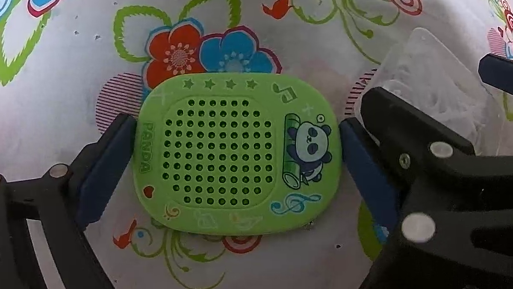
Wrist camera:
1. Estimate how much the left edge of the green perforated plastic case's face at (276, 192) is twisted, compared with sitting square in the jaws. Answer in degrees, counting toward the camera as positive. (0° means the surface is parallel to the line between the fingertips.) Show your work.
Normal (right, down, forward): (0.04, -0.11, -0.99)
Line between the fingertips: (1.00, -0.01, 0.09)
Result: -3
